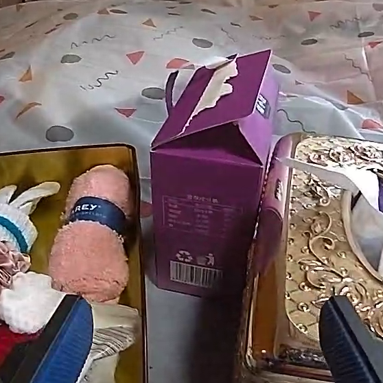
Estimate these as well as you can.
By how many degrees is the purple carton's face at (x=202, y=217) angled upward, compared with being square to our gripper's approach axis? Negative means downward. -23
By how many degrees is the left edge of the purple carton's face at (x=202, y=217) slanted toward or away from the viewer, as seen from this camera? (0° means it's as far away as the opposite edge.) away by 15 degrees
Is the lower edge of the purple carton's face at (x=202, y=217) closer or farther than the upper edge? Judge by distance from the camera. farther
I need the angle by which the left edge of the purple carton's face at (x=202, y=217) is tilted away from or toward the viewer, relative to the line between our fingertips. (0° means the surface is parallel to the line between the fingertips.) away by 11 degrees
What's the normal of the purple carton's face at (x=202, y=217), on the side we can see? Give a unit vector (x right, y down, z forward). [-0.21, 0.61, -0.76]
